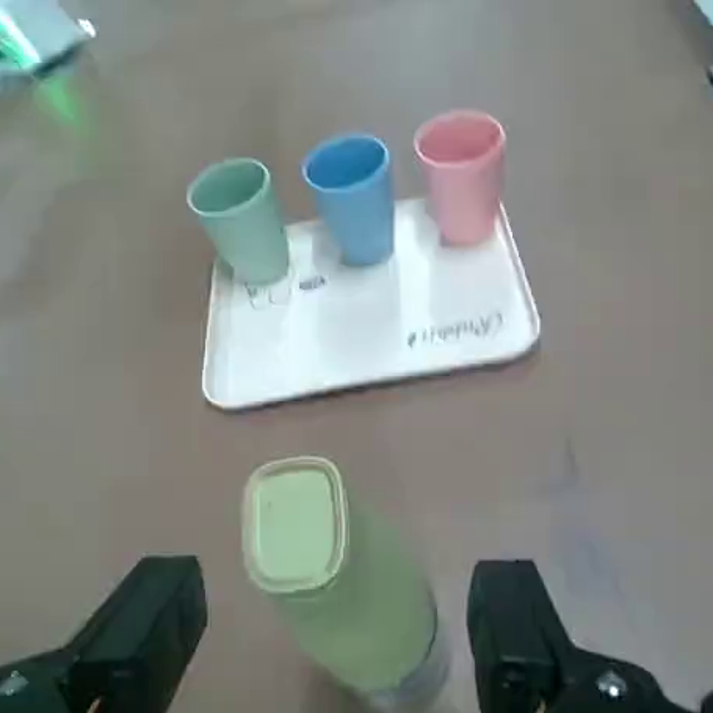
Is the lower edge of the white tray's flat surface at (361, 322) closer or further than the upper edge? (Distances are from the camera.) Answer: Closer
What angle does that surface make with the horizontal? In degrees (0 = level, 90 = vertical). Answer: 0 degrees
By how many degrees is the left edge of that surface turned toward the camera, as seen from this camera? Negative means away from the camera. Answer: -16
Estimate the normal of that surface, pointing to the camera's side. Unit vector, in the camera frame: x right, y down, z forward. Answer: [-0.22, -0.59, -0.78]
